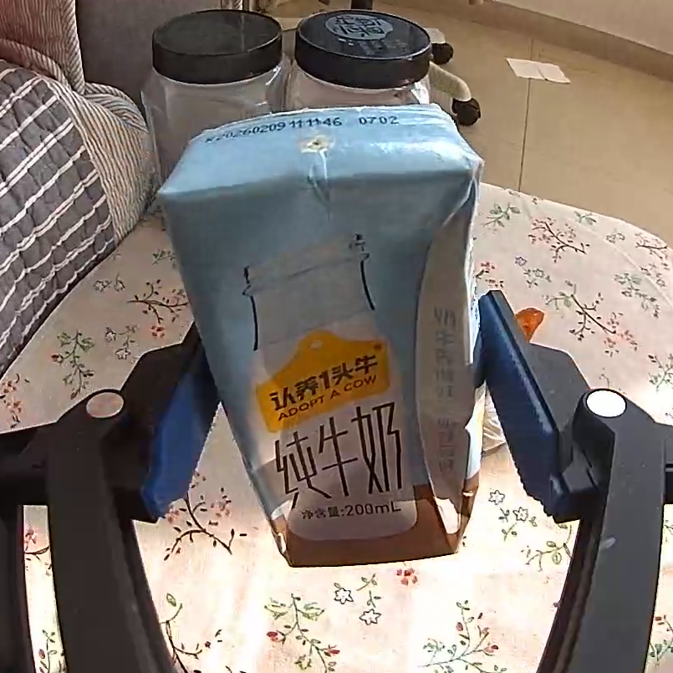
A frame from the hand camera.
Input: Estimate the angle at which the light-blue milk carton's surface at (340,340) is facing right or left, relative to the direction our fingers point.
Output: right by 6 deg
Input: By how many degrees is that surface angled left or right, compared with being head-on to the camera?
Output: right by 6 deg
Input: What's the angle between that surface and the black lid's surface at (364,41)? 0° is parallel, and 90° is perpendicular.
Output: 66 deg
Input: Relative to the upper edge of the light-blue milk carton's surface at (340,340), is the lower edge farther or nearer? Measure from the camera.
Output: farther
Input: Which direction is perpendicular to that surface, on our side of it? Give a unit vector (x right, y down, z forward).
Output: x=0.07, y=0.53, z=-0.84
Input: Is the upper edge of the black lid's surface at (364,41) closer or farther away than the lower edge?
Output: farther away
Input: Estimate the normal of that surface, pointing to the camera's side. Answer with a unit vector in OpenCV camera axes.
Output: x=0.06, y=-0.56, z=-0.82
